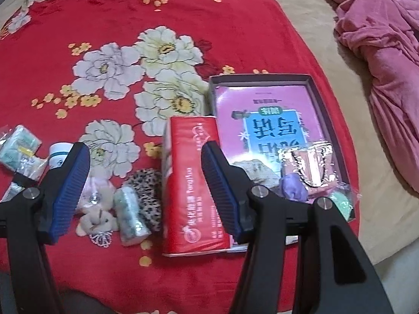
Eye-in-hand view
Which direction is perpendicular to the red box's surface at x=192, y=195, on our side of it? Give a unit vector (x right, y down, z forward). x=0.21, y=-0.39, z=-0.90
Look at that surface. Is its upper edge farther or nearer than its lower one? Farther.
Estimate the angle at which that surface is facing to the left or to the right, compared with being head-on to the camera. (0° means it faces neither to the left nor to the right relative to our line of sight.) To the right by 9°.
